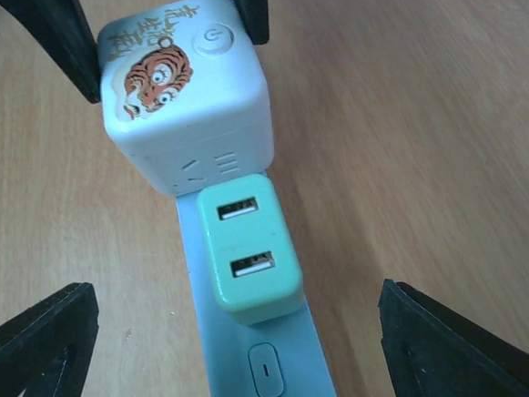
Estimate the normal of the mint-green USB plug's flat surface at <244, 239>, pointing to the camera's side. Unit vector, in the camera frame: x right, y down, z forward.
(-0.08, -0.40, -0.91)

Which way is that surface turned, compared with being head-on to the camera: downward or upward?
up

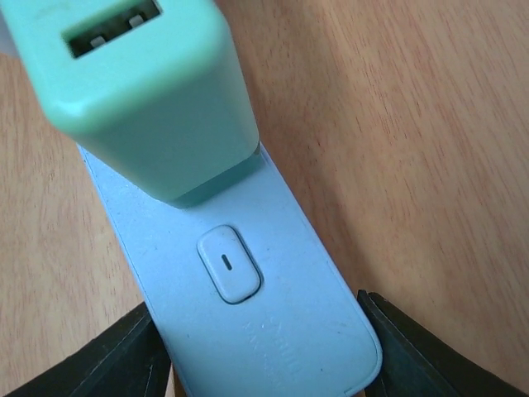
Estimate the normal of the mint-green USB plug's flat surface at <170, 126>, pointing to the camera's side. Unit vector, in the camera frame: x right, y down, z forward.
(0.47, 0.83, -0.30)

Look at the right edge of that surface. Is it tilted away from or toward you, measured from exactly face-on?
away

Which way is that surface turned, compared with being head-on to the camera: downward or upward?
down

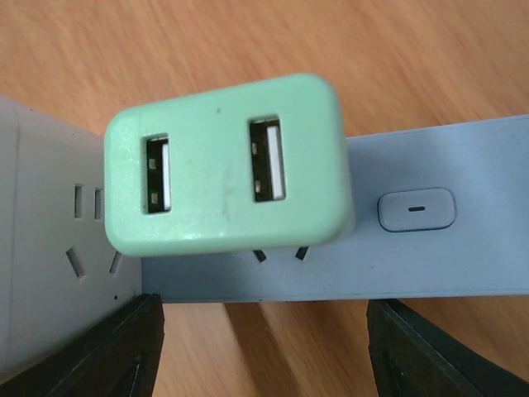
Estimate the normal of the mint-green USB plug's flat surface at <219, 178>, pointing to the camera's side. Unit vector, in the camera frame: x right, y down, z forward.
(-0.23, -0.11, -0.97)

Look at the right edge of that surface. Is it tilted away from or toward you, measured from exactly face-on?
toward

